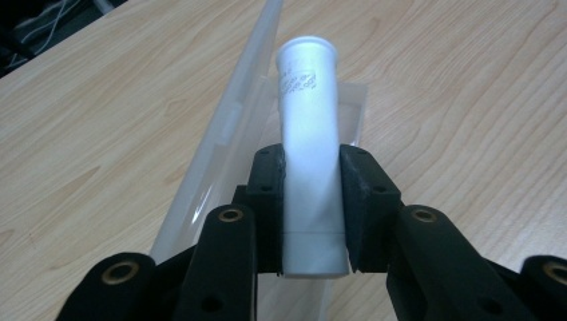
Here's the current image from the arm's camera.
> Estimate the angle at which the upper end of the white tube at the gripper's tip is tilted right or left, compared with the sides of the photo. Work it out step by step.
Ends: upper (308, 36); lower (316, 277)
Result: Left by 2°.
